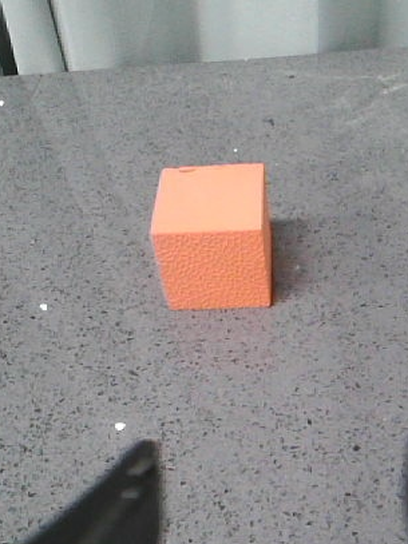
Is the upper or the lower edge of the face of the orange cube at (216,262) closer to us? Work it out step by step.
Normal (right, down, forward): [-0.08, 0.69, -0.72]
Result: the upper edge
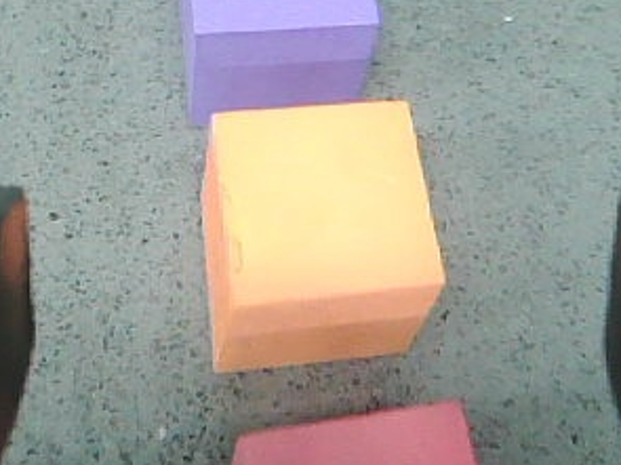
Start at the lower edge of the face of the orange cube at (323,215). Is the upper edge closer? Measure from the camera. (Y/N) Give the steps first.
Normal (right, down, forward): [0.10, -0.39, -0.91]
Result: N
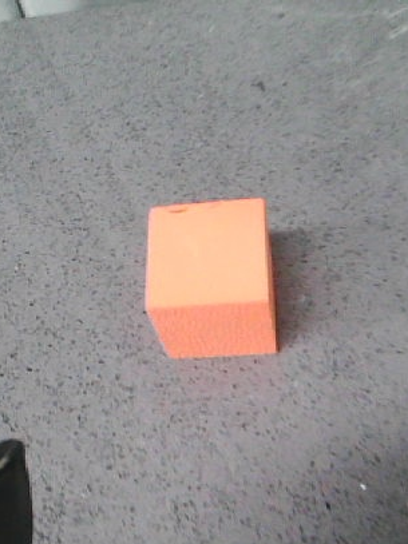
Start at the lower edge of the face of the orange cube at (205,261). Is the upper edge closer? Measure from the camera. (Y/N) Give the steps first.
Normal (right, down, forward): [-0.14, -0.53, -0.83]
Result: N
